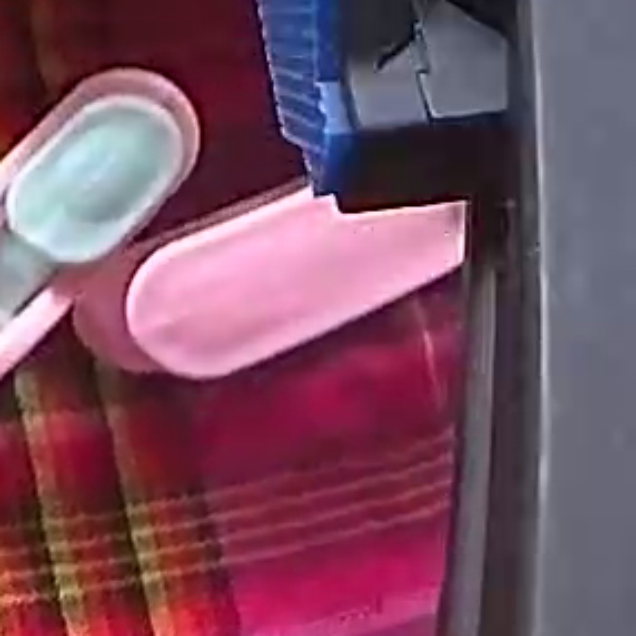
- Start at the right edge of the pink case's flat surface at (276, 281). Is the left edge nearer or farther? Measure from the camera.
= Nearer.
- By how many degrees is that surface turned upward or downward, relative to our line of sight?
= Downward by 1 degree.
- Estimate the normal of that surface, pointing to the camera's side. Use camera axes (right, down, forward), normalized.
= x=0.37, y=0.04, z=-0.93
